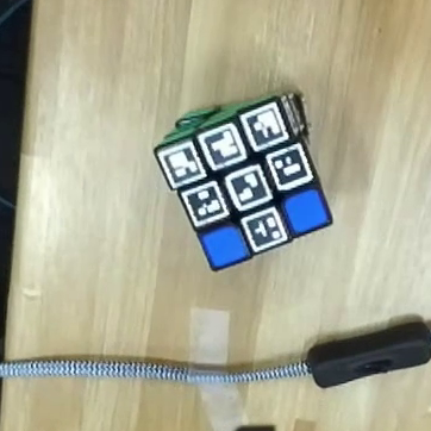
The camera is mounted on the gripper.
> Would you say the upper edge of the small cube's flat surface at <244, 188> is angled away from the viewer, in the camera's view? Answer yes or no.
no
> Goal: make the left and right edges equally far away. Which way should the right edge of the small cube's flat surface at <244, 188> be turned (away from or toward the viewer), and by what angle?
turn it away from the viewer by 5 degrees
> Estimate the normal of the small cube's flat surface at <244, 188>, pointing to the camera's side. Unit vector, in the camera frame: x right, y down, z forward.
(-0.12, 0.22, -0.97)
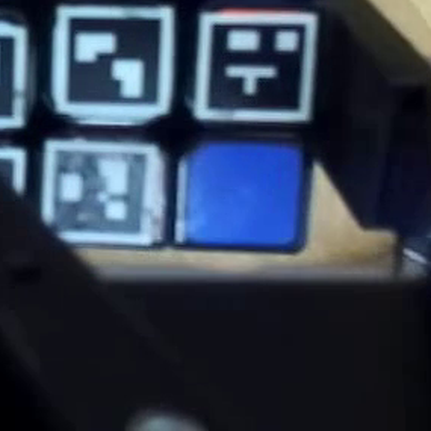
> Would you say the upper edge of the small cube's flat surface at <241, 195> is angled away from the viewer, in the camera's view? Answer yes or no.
no
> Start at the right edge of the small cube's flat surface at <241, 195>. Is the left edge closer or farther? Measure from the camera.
closer
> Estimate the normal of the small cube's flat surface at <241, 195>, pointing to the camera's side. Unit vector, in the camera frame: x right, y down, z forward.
(0.24, 0.48, -0.85)
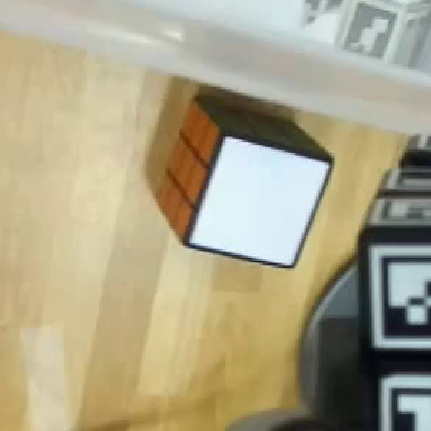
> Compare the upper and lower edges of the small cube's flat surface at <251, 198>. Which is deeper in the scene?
the lower edge
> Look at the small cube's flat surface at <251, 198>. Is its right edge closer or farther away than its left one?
farther away
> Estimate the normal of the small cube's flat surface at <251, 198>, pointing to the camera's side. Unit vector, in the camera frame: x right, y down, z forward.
(0.24, 0.35, -0.90)
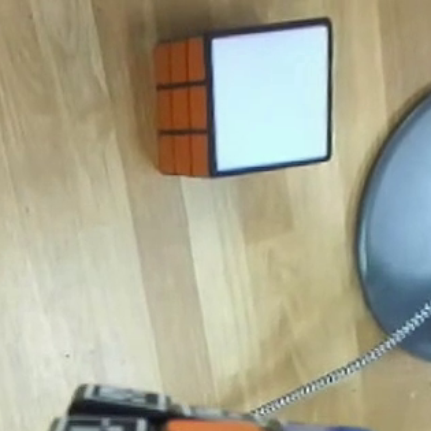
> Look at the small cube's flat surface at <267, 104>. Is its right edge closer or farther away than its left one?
farther away
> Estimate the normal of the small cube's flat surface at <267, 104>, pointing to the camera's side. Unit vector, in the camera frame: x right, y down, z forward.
(0.39, 0.08, -0.92)
